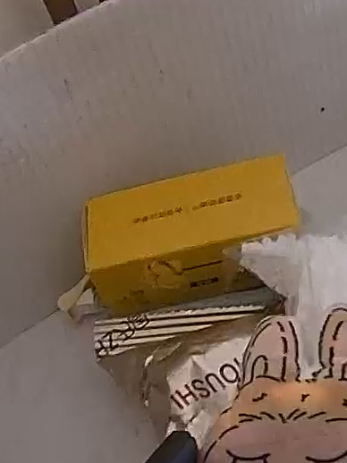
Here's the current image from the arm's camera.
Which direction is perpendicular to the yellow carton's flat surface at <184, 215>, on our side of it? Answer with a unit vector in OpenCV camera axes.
x=-0.23, y=-0.53, z=-0.82

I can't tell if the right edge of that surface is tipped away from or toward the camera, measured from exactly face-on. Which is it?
Toward.

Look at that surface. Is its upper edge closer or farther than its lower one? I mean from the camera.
Farther.

